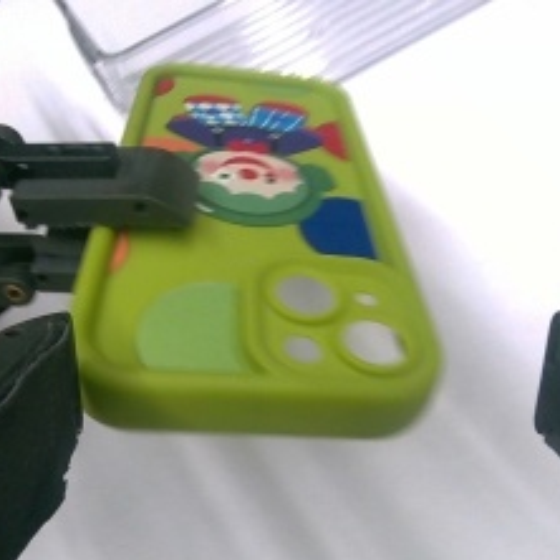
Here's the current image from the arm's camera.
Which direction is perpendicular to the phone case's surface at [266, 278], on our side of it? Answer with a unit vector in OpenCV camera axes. (0.11, -0.72, -0.68)
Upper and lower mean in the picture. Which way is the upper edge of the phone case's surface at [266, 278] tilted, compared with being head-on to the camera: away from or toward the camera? away
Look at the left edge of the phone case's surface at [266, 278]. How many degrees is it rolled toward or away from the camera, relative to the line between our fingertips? toward by 5°
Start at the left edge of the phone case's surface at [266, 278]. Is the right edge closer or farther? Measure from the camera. farther
